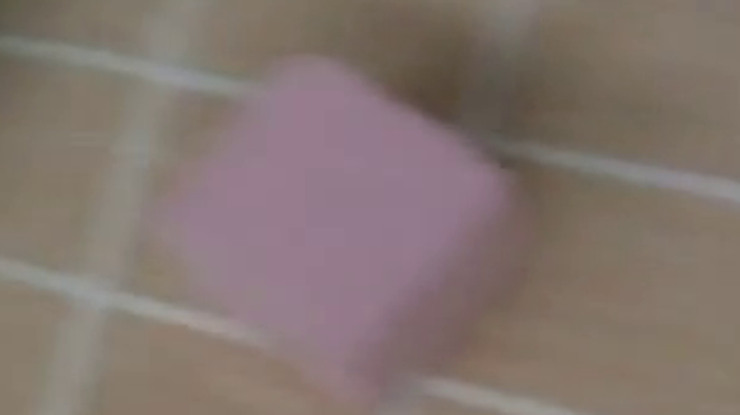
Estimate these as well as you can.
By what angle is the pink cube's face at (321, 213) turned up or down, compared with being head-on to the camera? 19° up
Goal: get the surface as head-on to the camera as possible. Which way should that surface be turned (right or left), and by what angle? turn it 7° right
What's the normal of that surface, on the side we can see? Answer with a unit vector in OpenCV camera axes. (-0.09, -0.32, -0.94)
